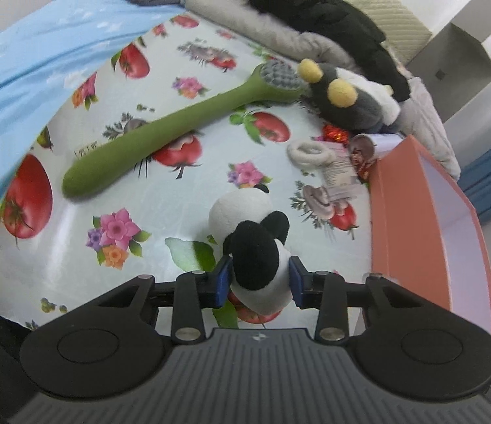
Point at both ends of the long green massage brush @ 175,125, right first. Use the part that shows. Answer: 298,74 and 64,195
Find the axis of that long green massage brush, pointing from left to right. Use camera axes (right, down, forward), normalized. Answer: (0.55, -0.58, 0.59)
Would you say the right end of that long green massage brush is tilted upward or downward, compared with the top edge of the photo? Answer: Upward
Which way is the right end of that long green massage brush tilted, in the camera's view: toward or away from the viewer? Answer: Away from the viewer
